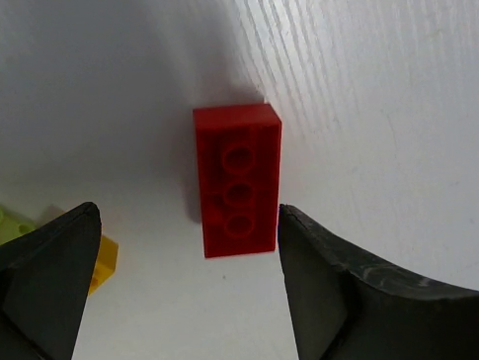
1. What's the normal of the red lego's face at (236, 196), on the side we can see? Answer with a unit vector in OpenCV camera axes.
x=0.17, y=0.54, z=-0.82
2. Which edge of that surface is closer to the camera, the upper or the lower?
the upper edge
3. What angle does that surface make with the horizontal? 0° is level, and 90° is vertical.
1 degree
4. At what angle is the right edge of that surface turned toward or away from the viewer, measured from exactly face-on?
11 degrees away from the viewer
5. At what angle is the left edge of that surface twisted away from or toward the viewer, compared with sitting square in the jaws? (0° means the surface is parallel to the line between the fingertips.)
5 degrees toward the viewer
